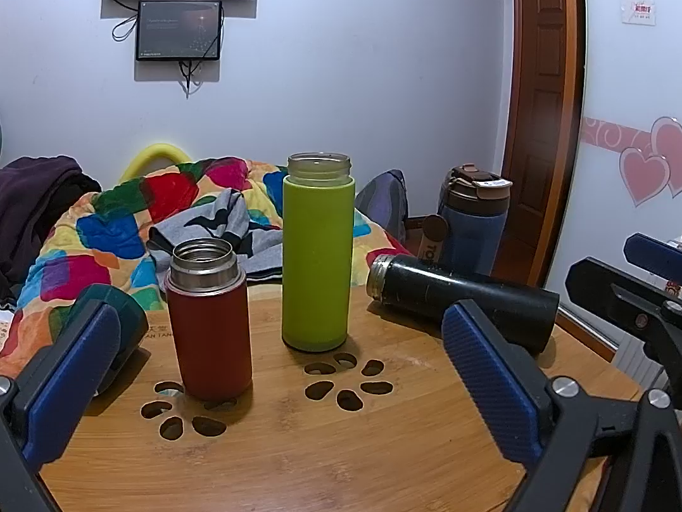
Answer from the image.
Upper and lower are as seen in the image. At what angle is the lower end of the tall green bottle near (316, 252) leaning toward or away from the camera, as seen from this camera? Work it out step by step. Ends: lower (311, 351); upper (320, 153)
Axis, upper to lower (right, down, forward): (-0.06, 0.92, 0.39)
Result: Away from the camera by 24°.
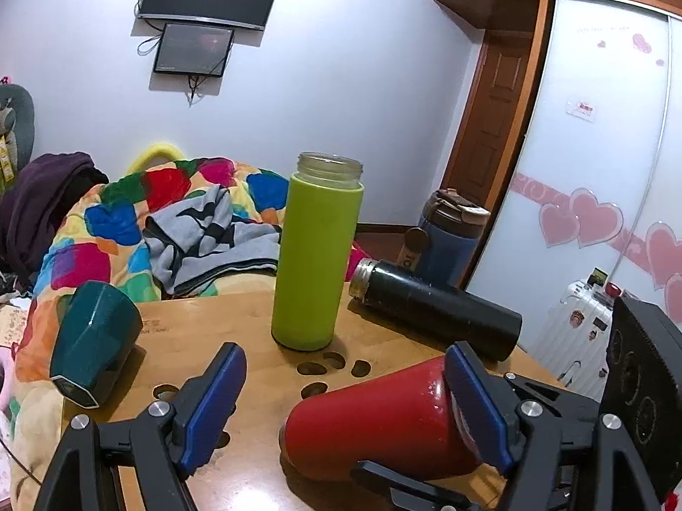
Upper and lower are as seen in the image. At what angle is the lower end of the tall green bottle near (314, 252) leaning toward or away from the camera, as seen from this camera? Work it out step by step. Ends: lower (302, 351); upper (328, 154)
Axis, upper to lower (right, down, forward): (-0.15, 0.90, 0.41)
Result: Away from the camera by 27°.
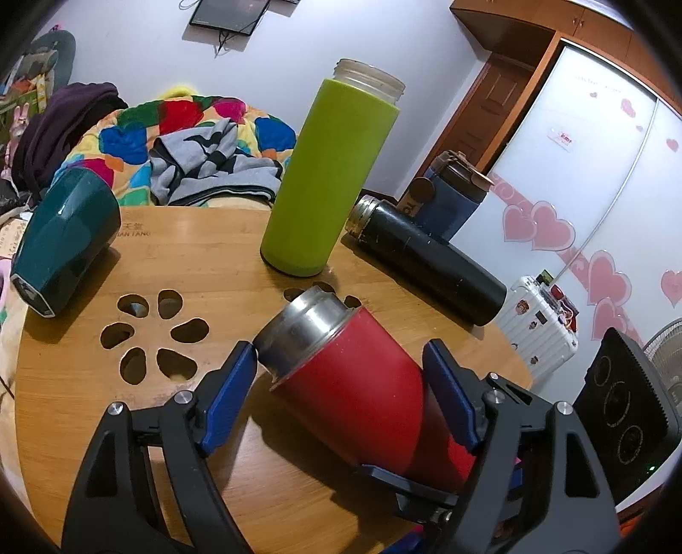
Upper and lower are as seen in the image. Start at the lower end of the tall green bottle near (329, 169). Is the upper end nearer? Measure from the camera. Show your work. Ends: upper (376, 68); lower (288, 274)
Axis, lower to upper (right, down, forward): (0.38, -0.72, -0.58)
Result: Yes.
